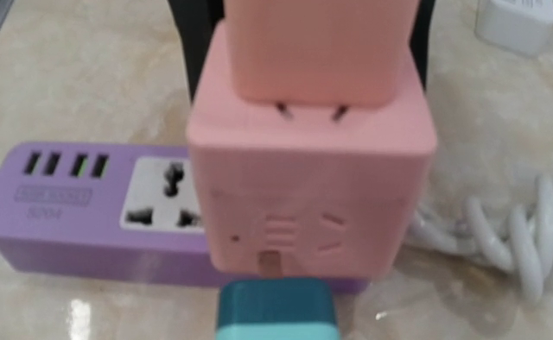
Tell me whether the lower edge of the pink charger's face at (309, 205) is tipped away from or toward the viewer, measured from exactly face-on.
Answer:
Away from the viewer.
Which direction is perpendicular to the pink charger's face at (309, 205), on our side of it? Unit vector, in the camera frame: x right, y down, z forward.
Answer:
(-0.03, 0.68, -0.73)
